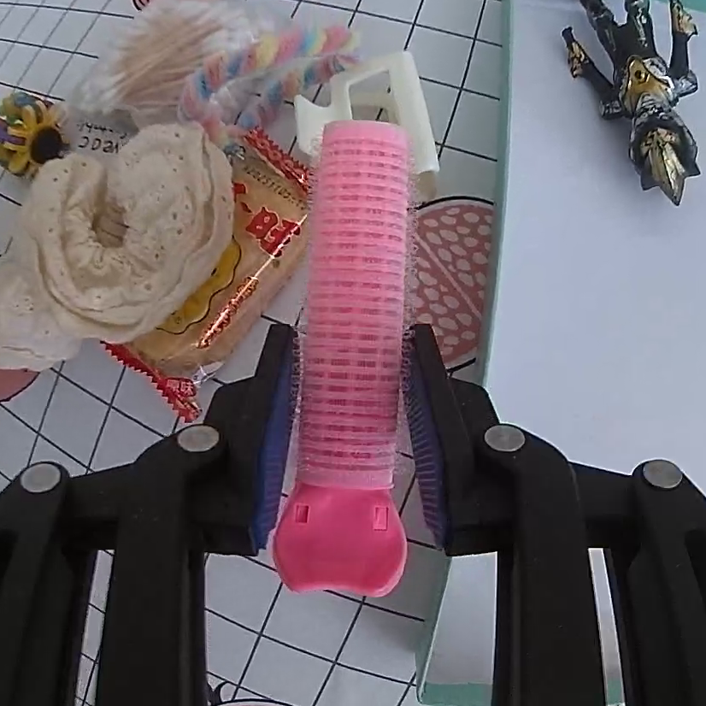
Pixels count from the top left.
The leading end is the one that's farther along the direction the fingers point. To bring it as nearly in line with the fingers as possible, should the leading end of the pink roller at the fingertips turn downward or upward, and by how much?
Turn it 60° down
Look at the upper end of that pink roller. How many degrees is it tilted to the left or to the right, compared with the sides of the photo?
5° right
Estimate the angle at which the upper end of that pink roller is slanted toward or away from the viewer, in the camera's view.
3° toward
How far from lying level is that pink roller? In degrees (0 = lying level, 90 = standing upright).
7°
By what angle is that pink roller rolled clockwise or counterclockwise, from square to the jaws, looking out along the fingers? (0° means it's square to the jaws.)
6° CW
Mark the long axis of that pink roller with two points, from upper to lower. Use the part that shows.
(371,121) and (328,593)
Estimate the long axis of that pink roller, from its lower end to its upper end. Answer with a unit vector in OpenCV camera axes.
[0.09, -1.00, -0.02]
